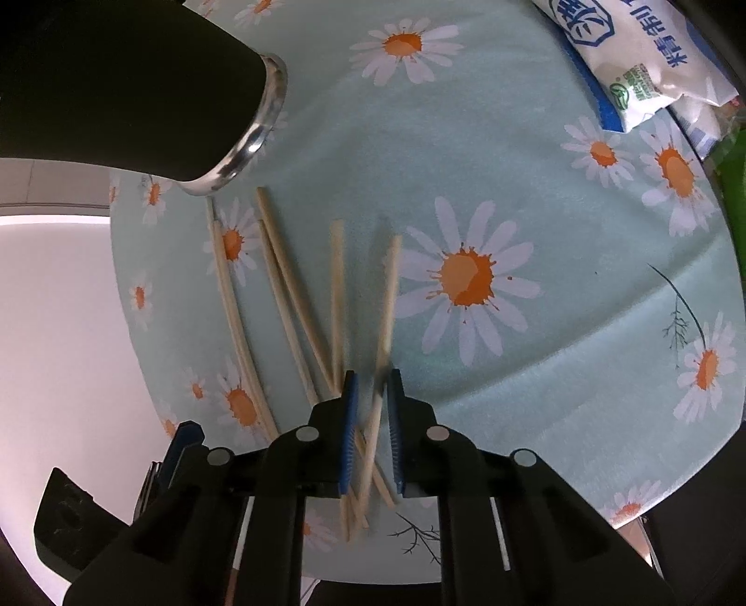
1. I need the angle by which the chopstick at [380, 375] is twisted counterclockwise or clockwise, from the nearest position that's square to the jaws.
6 degrees CW
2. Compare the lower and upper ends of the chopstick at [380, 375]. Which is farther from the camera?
lower
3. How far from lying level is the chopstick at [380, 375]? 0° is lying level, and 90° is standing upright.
0 degrees
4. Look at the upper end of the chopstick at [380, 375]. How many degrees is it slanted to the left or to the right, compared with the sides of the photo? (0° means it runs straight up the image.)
7 degrees right
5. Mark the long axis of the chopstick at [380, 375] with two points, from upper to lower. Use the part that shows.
[396, 234] and [361, 514]
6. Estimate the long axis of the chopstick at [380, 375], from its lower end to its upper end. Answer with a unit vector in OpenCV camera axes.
(0.10, -0.99, -0.14)
